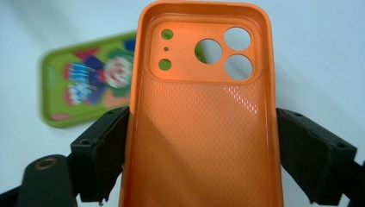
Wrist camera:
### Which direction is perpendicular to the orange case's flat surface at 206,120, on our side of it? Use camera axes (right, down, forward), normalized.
x=-0.02, y=-0.23, z=-0.97

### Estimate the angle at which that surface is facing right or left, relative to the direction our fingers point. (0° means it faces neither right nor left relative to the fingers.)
Left by 2 deg

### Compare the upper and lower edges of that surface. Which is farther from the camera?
The upper edge

